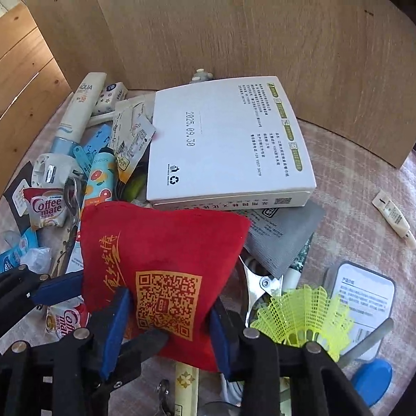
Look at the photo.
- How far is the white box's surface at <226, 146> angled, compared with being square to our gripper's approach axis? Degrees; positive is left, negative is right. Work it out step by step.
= Normal (right, down, forward): (-0.18, -0.33, -0.93)
Fingers: (-0.19, -0.13, 0.97)
Result: 24
